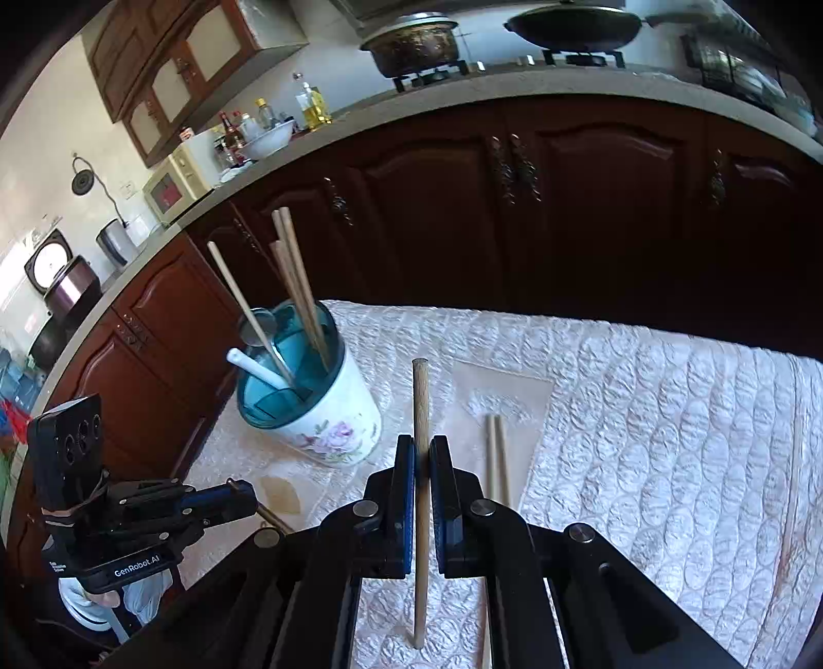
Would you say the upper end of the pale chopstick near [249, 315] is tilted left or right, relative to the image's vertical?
Left

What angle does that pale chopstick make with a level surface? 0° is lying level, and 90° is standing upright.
74°

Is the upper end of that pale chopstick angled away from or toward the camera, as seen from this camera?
Toward

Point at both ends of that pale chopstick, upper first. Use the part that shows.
[209, 241] and [295, 386]

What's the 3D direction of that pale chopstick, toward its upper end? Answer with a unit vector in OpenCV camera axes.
[-0.34, -0.82, -0.46]

